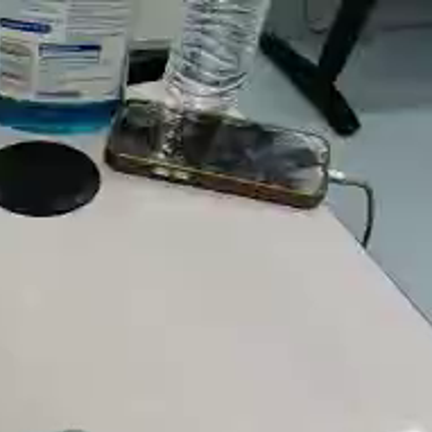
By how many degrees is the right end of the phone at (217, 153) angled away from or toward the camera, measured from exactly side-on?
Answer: 3° away from the camera
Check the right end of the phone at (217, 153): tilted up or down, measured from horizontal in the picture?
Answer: Down
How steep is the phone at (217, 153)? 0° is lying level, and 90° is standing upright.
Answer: 0°
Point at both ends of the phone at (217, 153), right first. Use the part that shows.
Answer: (331, 180) and (110, 130)
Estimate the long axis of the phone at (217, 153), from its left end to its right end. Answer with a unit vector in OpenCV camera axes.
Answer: [0.95, 0.30, 0.07]
